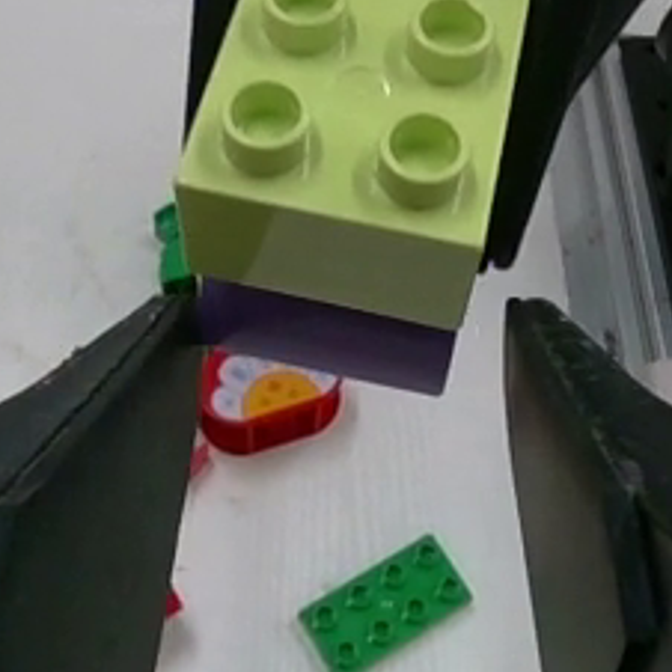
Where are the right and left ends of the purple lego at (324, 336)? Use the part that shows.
(450, 362) and (196, 310)
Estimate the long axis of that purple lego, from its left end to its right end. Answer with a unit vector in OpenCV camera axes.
x=0.98, y=0.20, z=0.06
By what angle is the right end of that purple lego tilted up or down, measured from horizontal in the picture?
Down by 12 degrees.
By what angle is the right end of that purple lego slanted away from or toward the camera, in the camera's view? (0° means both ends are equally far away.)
Away by 3 degrees.
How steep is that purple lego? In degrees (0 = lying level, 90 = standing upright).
5 degrees.
